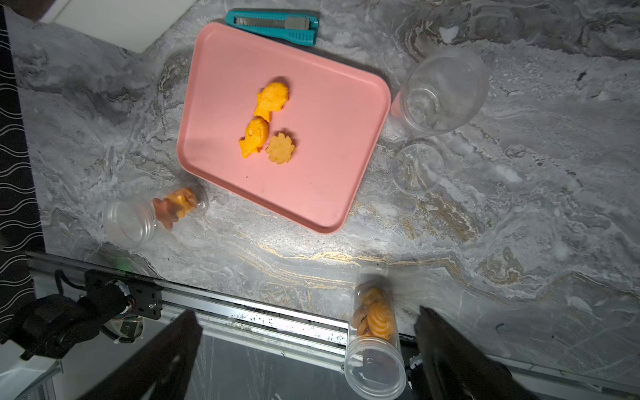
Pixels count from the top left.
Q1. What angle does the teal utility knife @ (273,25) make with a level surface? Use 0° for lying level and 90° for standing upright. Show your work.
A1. Ends: left (224,17); right (317,32)
Axis, right to left (right, down, forward): x=-0.93, y=-0.32, z=0.21
Up: x=-0.20, y=0.18, z=-0.96
Result: 4°.

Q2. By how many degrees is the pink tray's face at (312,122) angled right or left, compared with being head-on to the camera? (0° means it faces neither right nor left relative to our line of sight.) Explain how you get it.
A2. Normal (right, down, forward): x=-0.20, y=0.19, z=-0.96
Result: 14° left.

